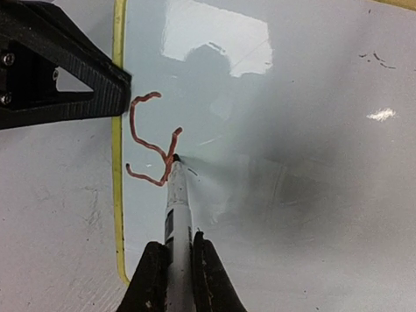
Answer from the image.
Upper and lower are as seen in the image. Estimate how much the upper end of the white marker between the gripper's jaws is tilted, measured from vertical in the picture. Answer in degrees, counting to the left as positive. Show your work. Ends: upper column 177, row 155; lower column 179, row 311
Result: 1
